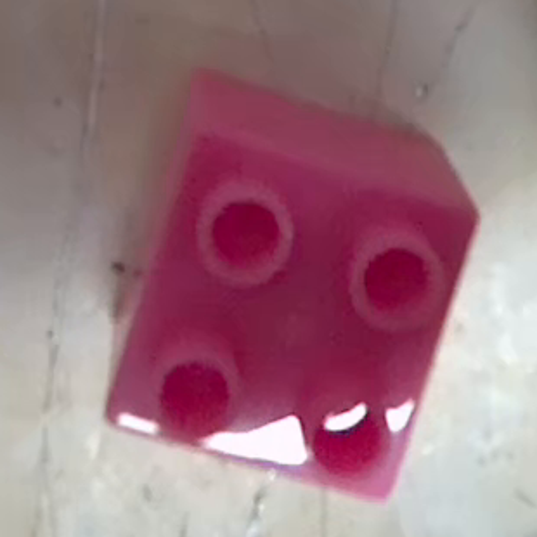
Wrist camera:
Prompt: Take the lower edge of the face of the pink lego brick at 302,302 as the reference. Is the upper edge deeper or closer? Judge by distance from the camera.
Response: closer

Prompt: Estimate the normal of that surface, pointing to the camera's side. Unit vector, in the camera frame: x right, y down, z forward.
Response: [0.10, 0.34, -0.93]

